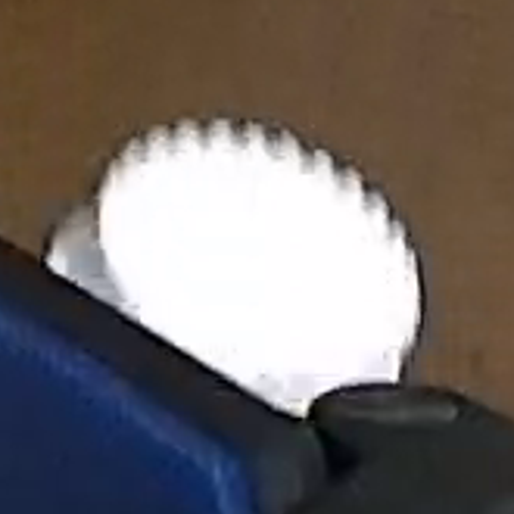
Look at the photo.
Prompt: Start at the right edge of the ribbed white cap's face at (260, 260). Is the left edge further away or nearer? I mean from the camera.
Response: nearer

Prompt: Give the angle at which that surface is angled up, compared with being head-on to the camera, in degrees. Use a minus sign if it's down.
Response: 46

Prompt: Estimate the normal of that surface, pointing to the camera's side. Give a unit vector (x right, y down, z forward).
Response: x=0.34, y=-0.68, z=-0.65

